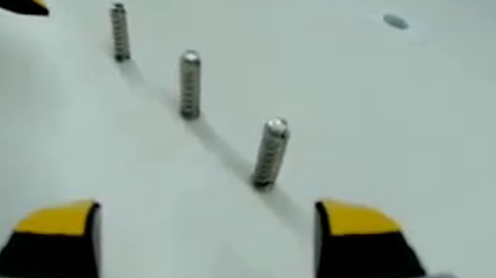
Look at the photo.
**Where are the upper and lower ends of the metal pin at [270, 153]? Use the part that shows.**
[280, 118] and [261, 188]

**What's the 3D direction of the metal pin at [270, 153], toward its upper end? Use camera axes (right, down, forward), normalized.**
[0.13, -0.68, -0.72]

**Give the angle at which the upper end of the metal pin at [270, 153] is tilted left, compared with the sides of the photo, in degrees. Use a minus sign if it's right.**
-15

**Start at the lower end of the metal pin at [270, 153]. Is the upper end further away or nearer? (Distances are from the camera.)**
nearer

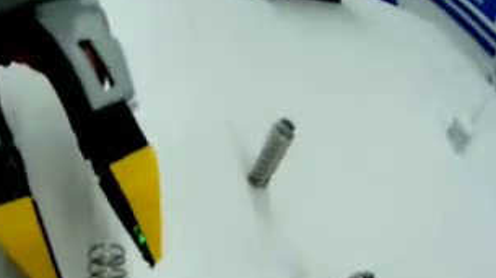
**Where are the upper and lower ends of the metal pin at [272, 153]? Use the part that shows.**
[288, 120] and [254, 186]

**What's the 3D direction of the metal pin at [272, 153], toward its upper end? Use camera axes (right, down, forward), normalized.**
[0.30, -0.69, -0.66]

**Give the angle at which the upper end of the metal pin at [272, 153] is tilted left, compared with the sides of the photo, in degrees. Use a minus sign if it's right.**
-27

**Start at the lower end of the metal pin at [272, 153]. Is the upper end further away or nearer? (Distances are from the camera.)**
nearer

